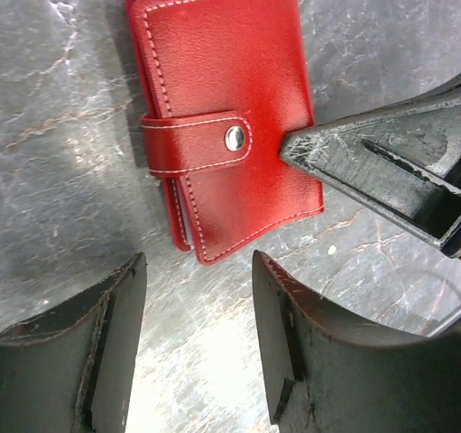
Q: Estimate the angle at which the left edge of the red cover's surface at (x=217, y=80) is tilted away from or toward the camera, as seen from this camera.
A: toward by 36°
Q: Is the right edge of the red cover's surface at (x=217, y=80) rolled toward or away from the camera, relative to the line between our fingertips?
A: away
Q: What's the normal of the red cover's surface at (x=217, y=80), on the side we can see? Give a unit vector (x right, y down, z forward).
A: (0.61, 0.25, -0.75)
